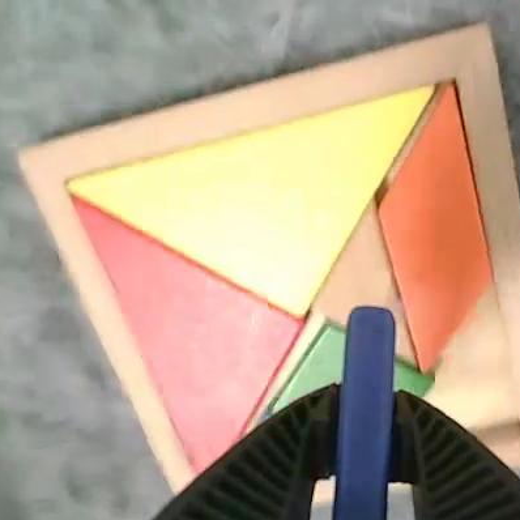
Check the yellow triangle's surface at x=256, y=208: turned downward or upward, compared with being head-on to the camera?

Down.

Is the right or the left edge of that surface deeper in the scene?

Left.

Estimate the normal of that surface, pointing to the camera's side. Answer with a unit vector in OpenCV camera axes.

[-0.26, 0.28, -0.93]

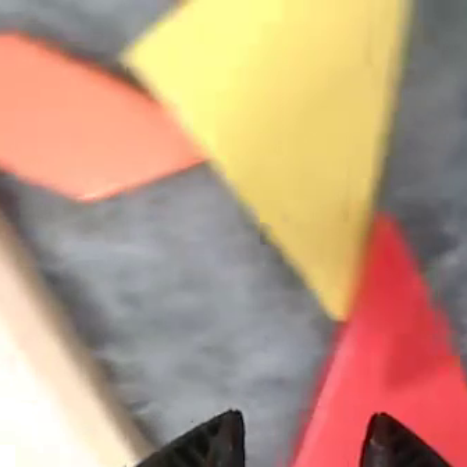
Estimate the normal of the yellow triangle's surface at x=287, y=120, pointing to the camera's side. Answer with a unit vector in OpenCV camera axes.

[0.14, 0.27, -0.95]

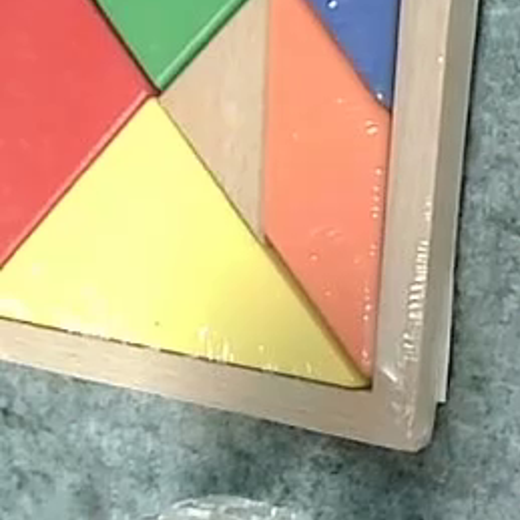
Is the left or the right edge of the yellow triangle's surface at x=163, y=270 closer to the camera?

Right.

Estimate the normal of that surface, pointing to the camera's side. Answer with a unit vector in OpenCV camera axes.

[-0.59, 0.06, -0.80]

